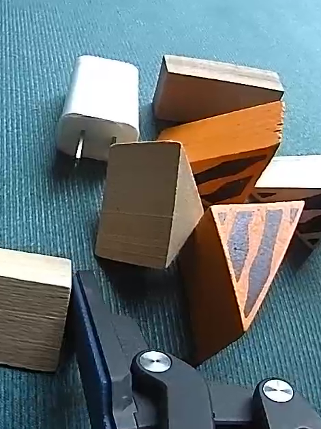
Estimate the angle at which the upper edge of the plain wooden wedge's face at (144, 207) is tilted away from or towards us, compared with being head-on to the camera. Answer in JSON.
{"direction": "away", "degrees": 5}
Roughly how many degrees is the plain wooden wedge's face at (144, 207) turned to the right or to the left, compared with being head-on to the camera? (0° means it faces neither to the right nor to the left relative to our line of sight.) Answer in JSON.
{"direction": "left", "degrees": 32}
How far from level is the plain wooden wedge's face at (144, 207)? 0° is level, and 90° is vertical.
55°
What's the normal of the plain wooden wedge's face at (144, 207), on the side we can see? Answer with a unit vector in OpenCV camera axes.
[-0.50, -0.06, -0.87]
